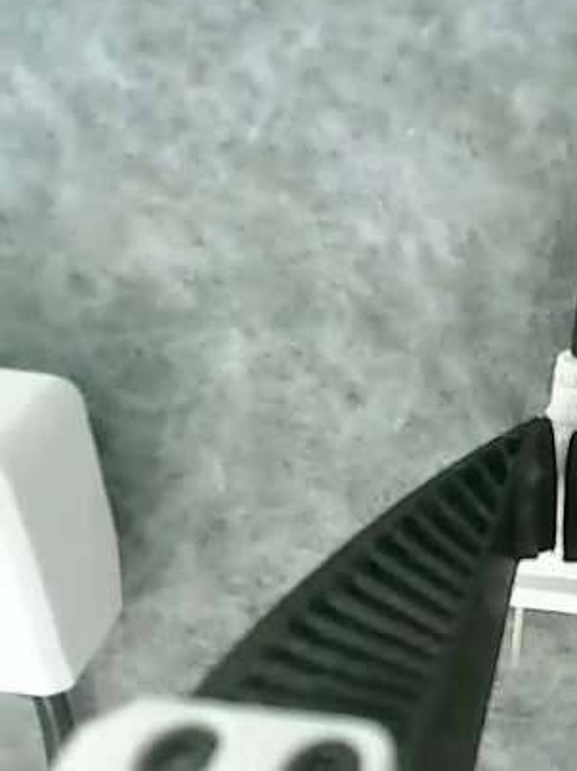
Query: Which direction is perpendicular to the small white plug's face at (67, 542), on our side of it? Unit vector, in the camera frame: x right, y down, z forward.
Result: [0.94, 0.13, -0.31]
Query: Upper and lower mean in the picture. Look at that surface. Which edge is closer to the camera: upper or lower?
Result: Upper
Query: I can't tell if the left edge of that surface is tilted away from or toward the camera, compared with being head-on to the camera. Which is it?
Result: Toward
